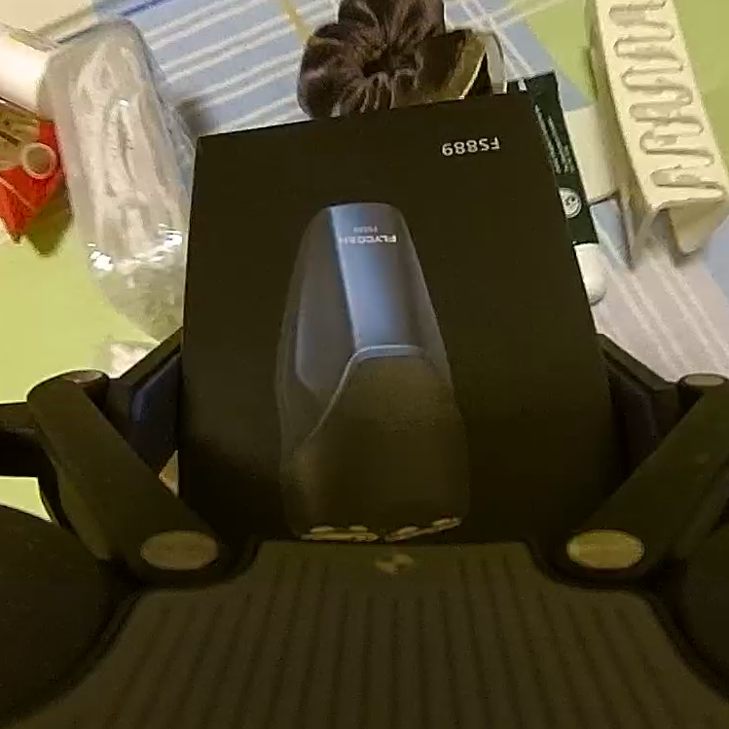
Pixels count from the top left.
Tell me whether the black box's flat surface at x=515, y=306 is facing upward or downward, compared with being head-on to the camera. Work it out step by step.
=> Normal (right, down, forward): x=-0.14, y=-0.33, z=-0.93
Result: up
